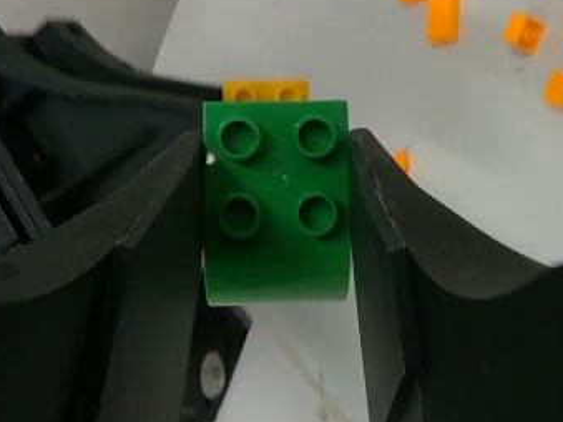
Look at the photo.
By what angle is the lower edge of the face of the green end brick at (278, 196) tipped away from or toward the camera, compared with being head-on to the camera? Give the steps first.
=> Normal (right, down, forward): [-0.02, 0.09, -1.00]
Result: Away by 4°.
